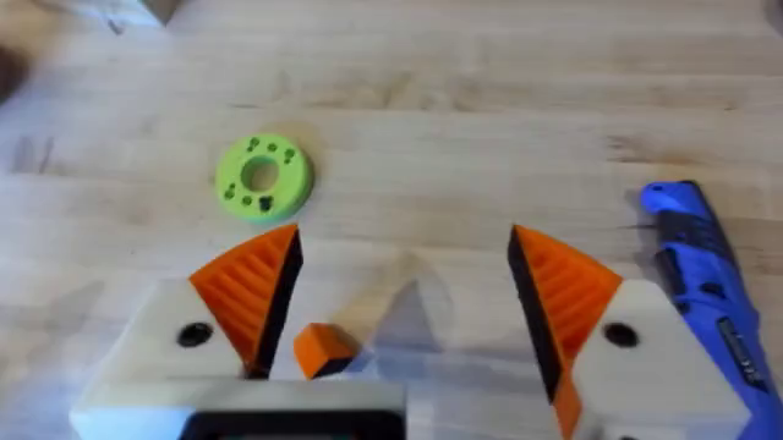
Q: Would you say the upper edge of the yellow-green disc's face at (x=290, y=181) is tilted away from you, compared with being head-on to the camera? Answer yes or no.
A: Yes.
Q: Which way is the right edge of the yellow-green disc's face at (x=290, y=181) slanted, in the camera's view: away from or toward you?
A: Toward.
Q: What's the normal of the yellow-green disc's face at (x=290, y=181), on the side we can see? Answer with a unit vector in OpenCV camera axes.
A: x=-0.14, y=-0.28, z=-0.95
